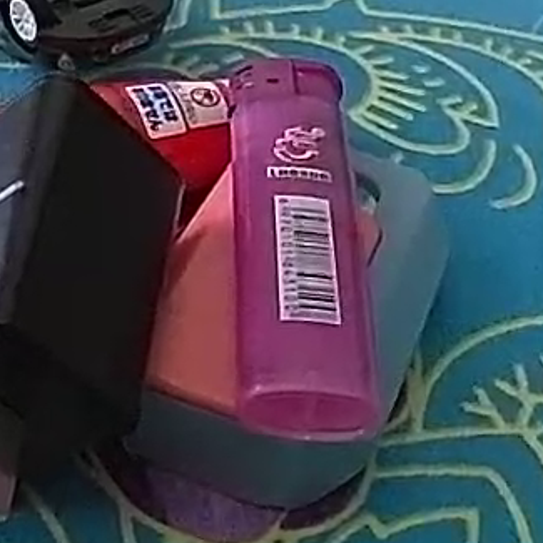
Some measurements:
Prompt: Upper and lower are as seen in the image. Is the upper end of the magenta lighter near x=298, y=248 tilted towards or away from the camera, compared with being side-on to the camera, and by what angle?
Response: 49 degrees away from the camera

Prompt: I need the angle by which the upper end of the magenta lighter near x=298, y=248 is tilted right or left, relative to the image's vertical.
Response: 4 degrees left

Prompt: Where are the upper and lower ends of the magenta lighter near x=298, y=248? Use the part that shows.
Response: x=282, y=57 and x=309, y=440

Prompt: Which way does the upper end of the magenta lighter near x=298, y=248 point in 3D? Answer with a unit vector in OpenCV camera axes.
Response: (-0.02, -0.70, 0.72)

